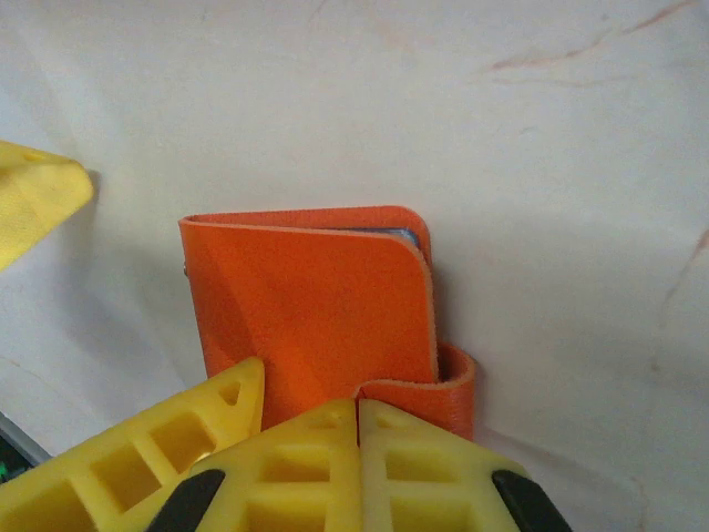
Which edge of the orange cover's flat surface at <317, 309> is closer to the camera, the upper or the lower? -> The upper edge
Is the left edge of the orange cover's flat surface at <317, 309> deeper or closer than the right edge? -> Deeper
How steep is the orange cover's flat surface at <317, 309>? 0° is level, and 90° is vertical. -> 2 deg
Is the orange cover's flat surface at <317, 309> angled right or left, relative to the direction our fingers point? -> Left
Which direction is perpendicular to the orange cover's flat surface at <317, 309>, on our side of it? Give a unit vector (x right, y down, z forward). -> x=-0.55, y=0.27, z=-0.79
